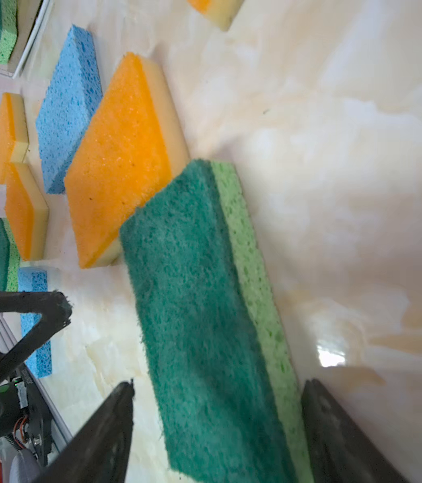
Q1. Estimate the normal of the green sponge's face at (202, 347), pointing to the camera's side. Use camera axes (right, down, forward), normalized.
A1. x=-0.70, y=0.05, z=-0.71

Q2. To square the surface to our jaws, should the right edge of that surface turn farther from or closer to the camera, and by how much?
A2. Turn it farther from the camera by 44 deg

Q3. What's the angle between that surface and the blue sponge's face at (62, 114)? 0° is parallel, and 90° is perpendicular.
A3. 1 deg

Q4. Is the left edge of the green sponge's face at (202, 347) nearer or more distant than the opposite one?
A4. More distant

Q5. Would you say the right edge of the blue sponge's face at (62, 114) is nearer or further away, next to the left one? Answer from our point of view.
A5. Nearer

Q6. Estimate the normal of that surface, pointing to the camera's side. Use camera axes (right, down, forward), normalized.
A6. x=-0.71, y=0.05, z=-0.70

